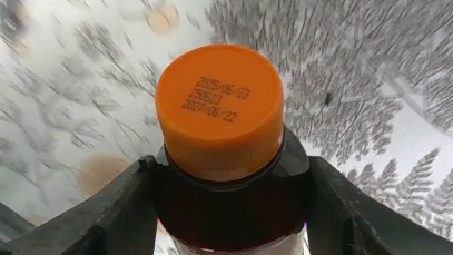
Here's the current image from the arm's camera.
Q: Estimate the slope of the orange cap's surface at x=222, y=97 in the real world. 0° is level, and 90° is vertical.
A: 69 degrees
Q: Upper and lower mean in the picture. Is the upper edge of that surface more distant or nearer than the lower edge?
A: More distant
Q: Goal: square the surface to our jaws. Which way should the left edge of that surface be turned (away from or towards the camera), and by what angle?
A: Turn it 2 degrees towards the camera
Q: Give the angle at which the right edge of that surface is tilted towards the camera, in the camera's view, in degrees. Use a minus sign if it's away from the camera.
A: 5
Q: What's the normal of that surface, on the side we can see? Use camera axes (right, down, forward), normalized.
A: (-0.06, -0.57, -0.82)
